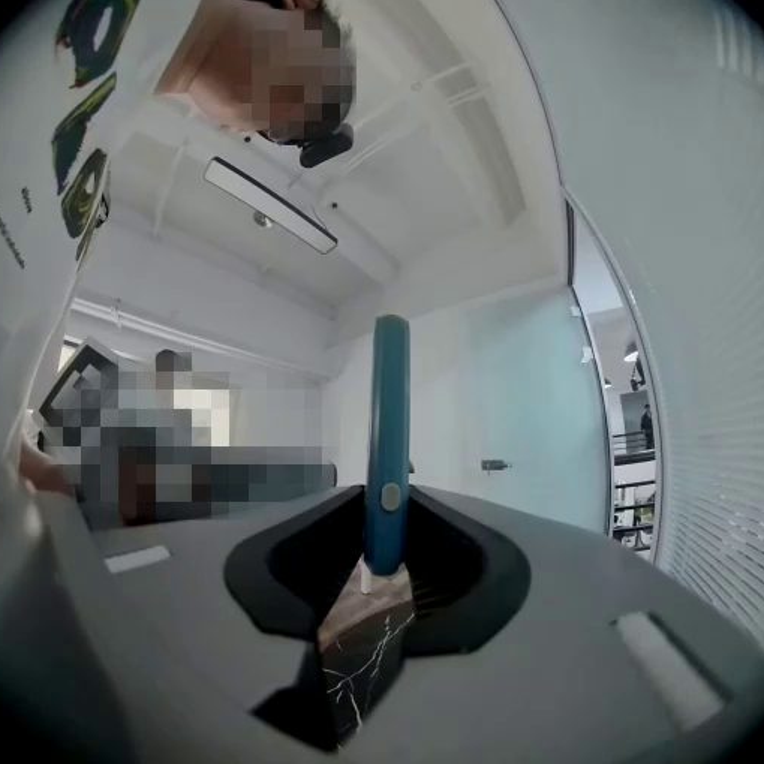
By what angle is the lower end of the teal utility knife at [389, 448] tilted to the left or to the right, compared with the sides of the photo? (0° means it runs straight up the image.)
2 deg left
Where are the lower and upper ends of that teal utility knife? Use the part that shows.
[384, 595] and [393, 315]
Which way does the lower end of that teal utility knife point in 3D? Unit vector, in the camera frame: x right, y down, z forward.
[-0.04, 0.97, -0.23]
